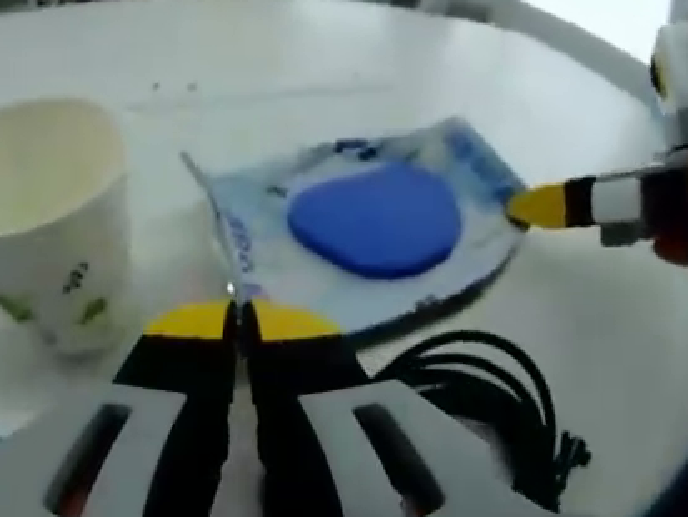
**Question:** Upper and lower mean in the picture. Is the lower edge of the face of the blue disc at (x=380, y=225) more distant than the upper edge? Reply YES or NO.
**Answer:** NO

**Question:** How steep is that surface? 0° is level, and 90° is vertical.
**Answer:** 1 degree

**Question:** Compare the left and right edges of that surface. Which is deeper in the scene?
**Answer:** the right edge

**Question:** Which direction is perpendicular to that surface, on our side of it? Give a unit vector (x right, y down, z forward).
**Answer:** x=0.26, y=-0.63, z=-0.74

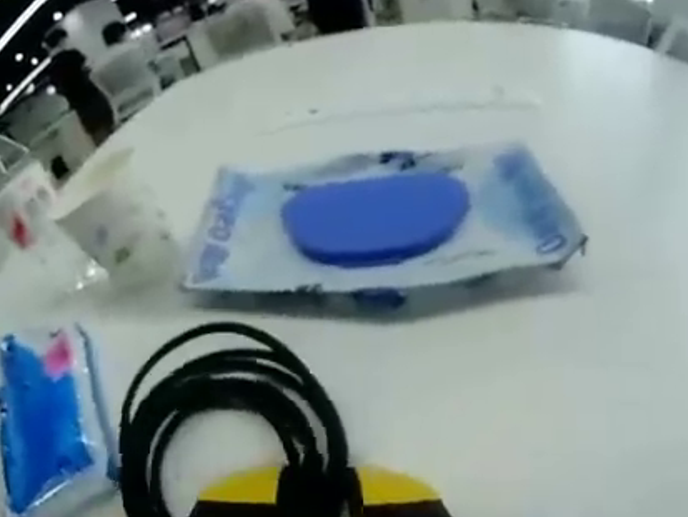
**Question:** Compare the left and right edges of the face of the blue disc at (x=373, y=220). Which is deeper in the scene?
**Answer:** the left edge

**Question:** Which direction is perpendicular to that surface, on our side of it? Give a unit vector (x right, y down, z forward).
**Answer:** x=-0.21, y=-0.70, z=-0.68

